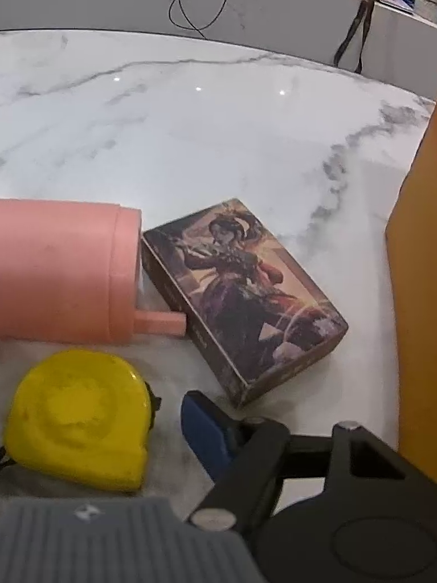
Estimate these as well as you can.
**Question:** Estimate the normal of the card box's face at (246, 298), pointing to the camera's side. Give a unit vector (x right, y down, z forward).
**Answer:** [0.14, -0.59, -0.79]

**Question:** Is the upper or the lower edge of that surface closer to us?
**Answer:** the lower edge

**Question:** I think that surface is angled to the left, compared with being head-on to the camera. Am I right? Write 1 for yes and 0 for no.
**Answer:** 0

